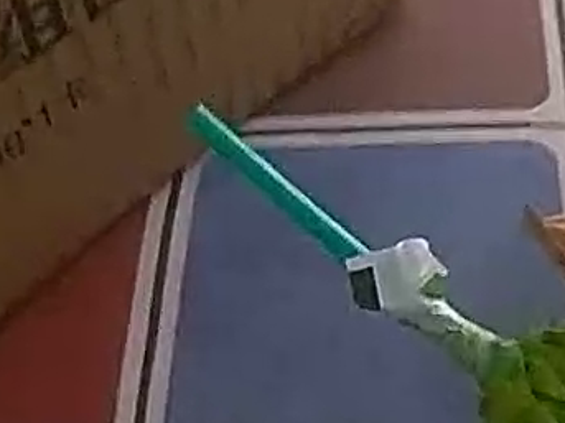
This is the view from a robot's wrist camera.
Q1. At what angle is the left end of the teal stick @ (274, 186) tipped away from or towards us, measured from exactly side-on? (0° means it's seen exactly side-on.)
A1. 1 deg away from us

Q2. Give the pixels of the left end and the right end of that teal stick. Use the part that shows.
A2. (190, 111) and (360, 260)

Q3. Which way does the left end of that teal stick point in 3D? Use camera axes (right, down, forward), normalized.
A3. x=-0.76, y=-0.65, z=0.00

